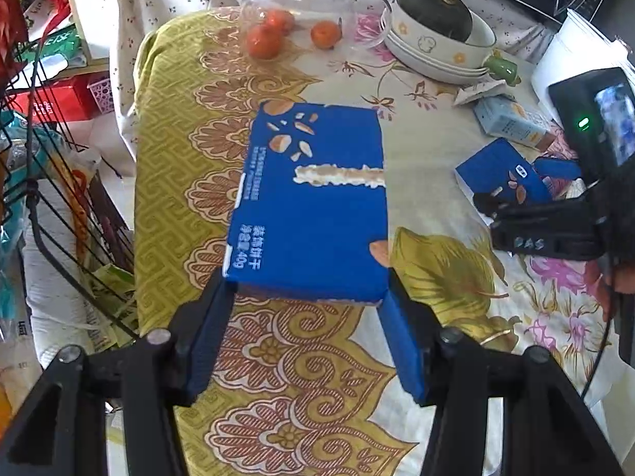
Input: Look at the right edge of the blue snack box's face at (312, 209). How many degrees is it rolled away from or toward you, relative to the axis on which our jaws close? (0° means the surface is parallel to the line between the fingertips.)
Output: 0°
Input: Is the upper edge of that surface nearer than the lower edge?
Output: no
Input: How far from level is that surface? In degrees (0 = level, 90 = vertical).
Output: 8°
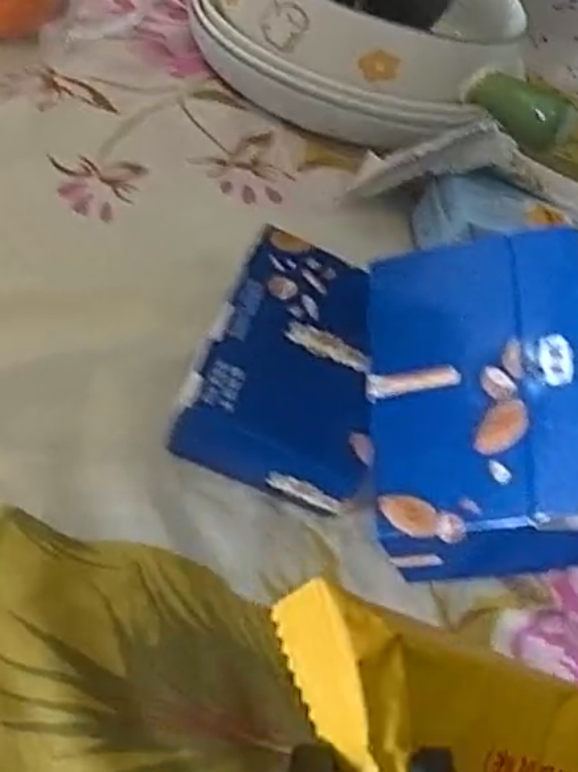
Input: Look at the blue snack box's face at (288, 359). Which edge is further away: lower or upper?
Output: upper
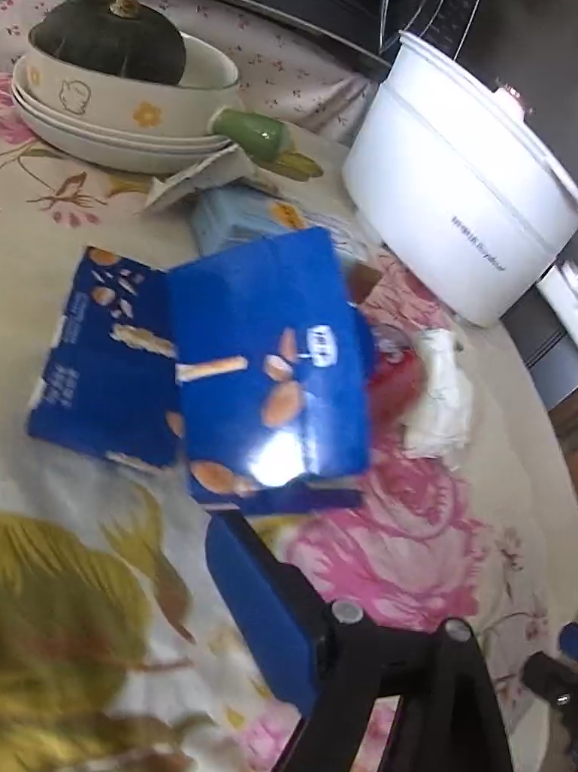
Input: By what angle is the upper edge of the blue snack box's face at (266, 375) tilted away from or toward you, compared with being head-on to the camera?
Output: 6° away
